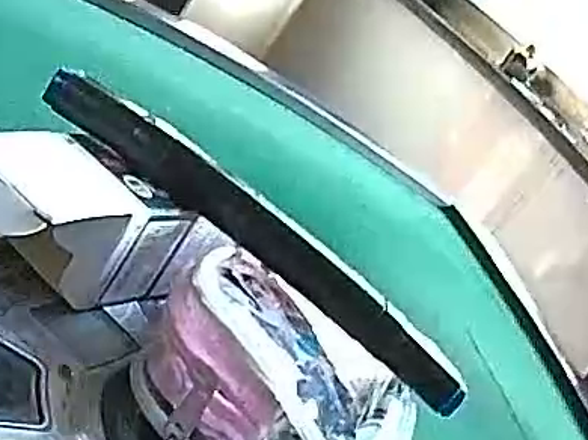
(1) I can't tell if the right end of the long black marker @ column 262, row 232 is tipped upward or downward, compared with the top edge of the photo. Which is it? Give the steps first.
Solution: Ends: right column 458, row 403; left column 47, row 85
Result: downward
